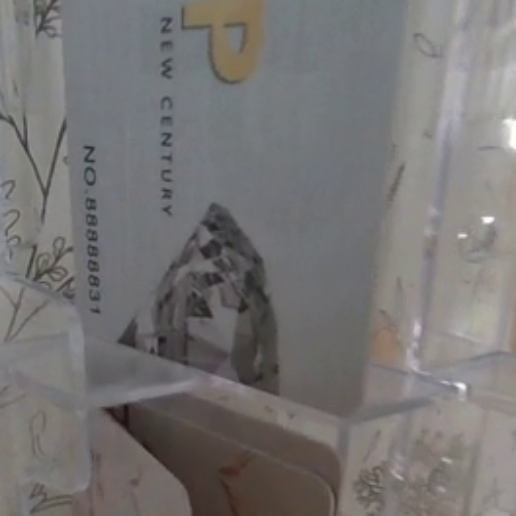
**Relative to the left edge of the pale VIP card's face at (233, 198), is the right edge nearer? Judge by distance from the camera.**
Yes

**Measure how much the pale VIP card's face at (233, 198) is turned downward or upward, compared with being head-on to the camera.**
Downward by 5 degrees

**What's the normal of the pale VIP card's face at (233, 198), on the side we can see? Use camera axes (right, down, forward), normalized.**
x=-0.68, y=0.10, z=-0.73

